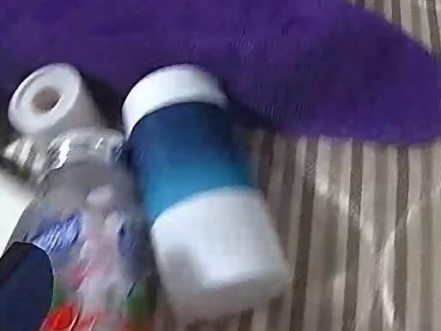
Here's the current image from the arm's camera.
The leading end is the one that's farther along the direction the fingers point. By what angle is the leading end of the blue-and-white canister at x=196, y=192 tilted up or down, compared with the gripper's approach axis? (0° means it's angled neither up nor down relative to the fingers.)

Up by 39°

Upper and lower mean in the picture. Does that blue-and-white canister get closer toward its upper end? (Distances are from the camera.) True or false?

False

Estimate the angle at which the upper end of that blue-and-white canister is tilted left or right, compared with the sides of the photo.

Left by 17°

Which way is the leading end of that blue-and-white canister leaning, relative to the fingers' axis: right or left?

Left

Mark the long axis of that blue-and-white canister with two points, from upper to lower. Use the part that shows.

x=160, y=69 and x=237, y=313

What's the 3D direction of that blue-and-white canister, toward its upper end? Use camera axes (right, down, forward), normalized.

x=-0.28, y=-0.82, z=0.49

